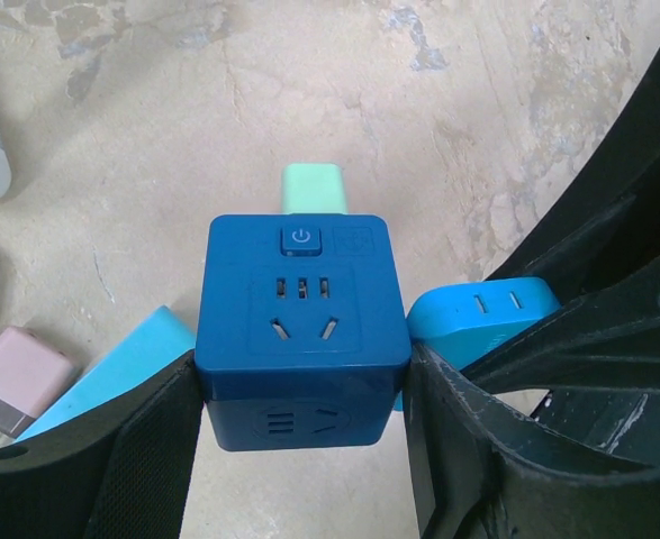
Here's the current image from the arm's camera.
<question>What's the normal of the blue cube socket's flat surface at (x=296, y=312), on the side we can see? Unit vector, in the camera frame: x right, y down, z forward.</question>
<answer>x=0.06, y=-0.64, z=-0.77</answer>
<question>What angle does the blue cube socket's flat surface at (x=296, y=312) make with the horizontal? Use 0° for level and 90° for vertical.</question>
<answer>33 degrees</answer>
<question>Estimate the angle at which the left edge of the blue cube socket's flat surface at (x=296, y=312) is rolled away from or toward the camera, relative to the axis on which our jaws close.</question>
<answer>3 degrees toward</answer>
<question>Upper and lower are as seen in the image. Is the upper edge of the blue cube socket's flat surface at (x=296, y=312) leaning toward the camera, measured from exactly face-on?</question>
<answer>no</answer>
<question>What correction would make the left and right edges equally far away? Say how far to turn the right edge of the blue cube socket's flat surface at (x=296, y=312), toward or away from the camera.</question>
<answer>0 degrees</answer>
